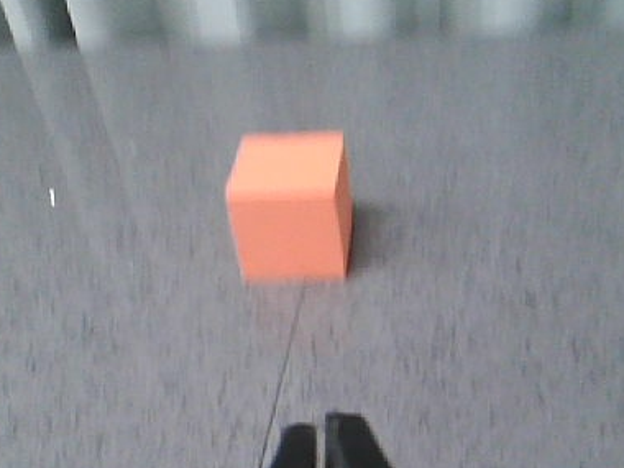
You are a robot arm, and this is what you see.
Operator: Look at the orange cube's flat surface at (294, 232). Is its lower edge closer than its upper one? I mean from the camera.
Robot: No
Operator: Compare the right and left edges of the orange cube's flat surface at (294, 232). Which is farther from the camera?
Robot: Left
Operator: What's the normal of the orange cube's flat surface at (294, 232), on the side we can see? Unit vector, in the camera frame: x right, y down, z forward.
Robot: [-0.10, 0.61, -0.79]
